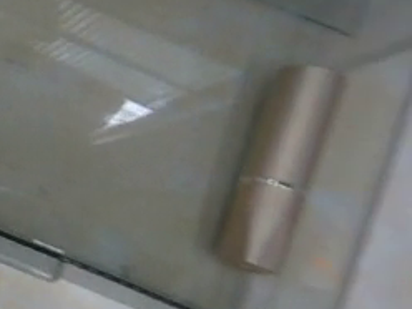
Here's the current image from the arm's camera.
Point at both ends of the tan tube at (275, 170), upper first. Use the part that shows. (308, 66) and (244, 269)
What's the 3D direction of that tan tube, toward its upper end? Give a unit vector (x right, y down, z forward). x=0.24, y=-0.93, z=0.28
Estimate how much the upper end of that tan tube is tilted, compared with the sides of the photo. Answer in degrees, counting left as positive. -17
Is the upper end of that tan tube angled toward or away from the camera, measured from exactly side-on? away
